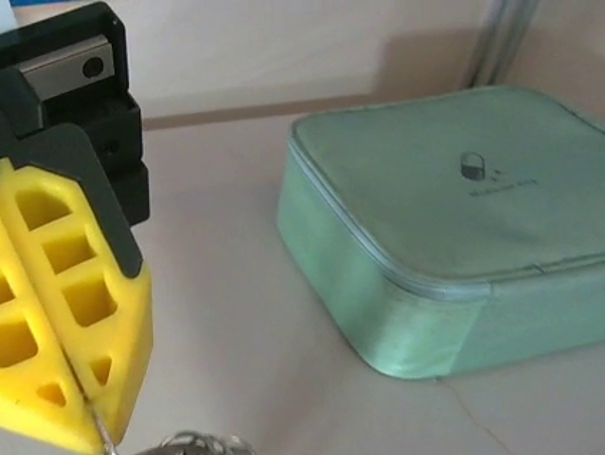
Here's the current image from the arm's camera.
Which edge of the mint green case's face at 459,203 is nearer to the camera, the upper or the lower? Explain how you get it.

Normal (right, down, forward): [0.17, -0.79, -0.59]
Result: Lower

